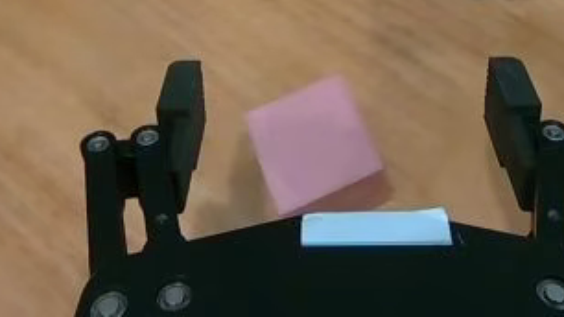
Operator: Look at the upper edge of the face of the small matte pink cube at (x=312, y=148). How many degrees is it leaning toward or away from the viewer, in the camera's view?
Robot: Away from the viewer by 18°.
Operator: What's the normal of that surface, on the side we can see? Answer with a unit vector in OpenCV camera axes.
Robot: x=-0.17, y=-0.30, z=-0.94
